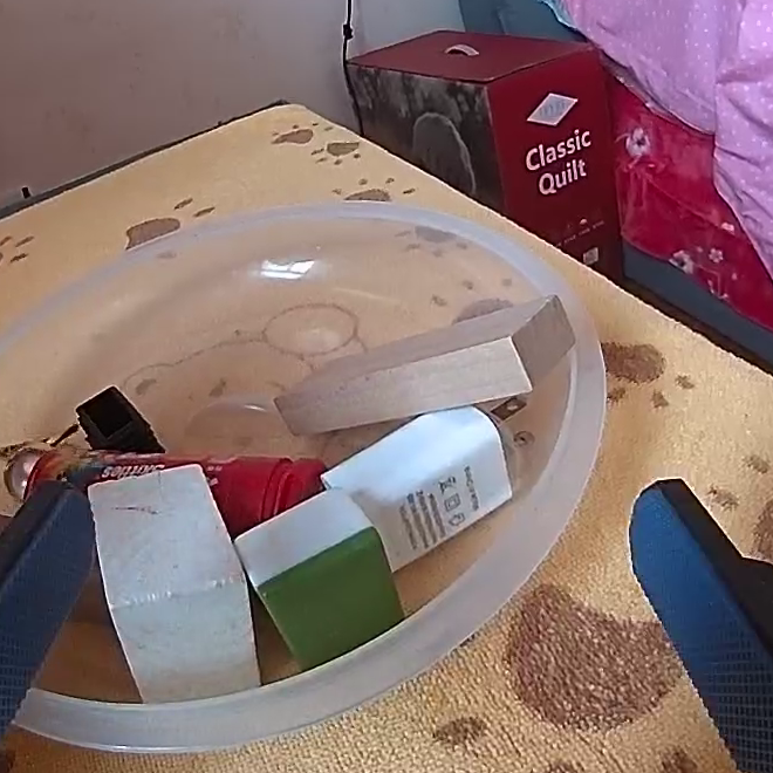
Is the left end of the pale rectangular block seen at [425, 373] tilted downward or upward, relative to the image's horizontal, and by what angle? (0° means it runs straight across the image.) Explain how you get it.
Ends: left [278, 413]; right [572, 330]
Result: 16 degrees down
